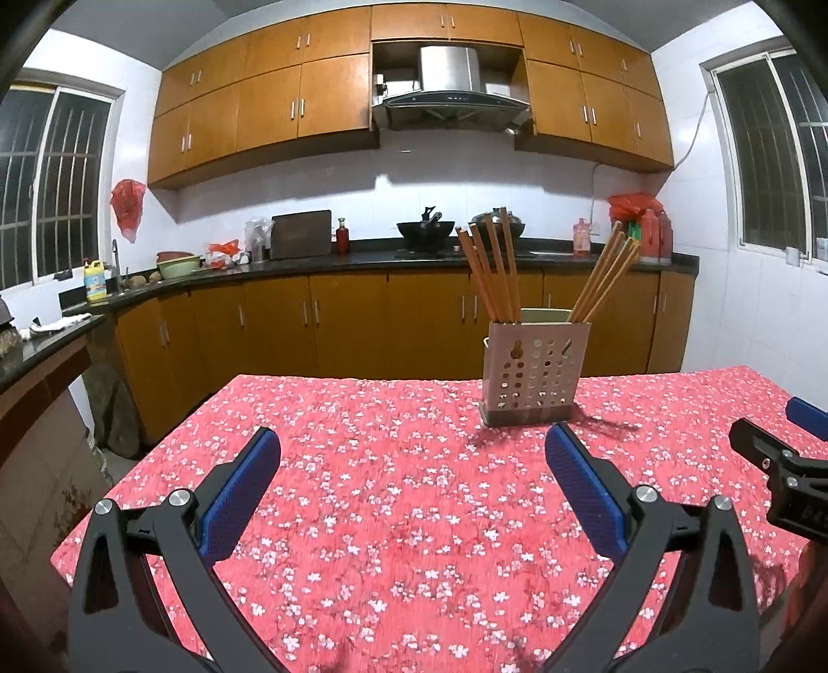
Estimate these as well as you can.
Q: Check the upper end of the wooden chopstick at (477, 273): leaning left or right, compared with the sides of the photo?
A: left
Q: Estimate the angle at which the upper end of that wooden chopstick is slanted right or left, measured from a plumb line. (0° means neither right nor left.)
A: left by 19 deg
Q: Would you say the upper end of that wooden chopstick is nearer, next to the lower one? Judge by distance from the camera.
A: yes
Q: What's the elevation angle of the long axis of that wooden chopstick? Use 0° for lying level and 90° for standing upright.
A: 62 deg
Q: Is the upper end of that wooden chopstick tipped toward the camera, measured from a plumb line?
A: yes
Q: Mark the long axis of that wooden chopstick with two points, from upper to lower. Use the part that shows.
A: (460, 226) and (493, 321)
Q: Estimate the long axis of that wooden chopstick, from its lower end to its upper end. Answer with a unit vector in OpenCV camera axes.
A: (-0.39, -0.75, -0.53)
